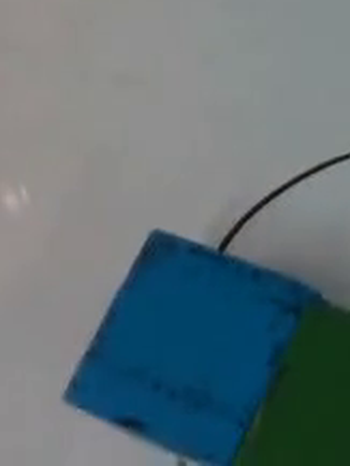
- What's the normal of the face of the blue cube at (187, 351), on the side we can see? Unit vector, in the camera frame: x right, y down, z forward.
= x=-0.37, y=-0.32, z=-0.87
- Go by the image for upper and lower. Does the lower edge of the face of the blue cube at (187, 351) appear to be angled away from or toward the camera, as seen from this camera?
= Toward
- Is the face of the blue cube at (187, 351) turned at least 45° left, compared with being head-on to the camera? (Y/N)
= N
